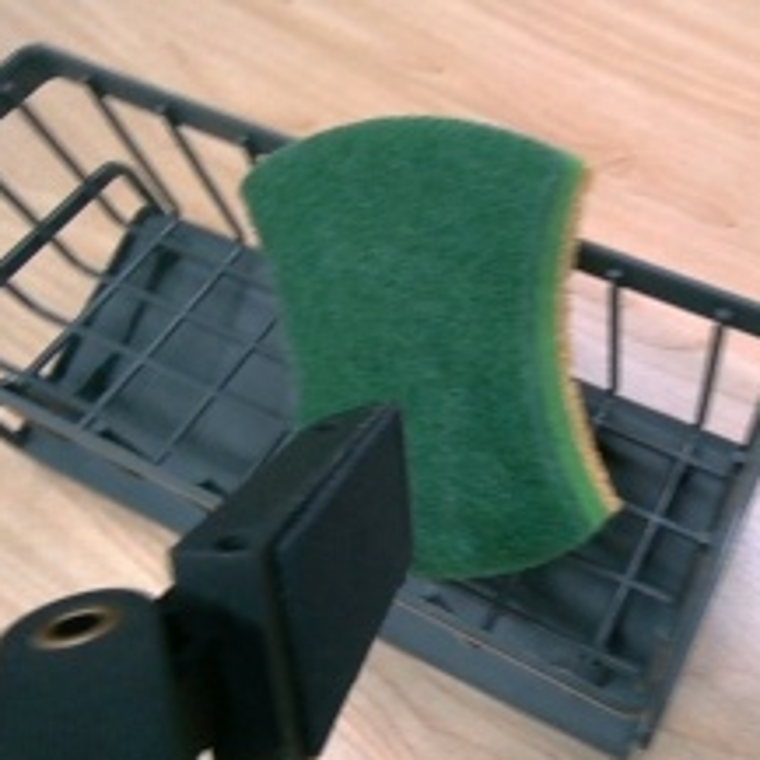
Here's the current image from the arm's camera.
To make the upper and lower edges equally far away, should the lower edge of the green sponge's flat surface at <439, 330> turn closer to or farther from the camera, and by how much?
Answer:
Turn it closer to the camera by 3 deg
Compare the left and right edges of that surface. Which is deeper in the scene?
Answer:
Left
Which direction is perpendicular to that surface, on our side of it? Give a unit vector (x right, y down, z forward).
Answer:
x=-0.53, y=0.11, z=-0.84
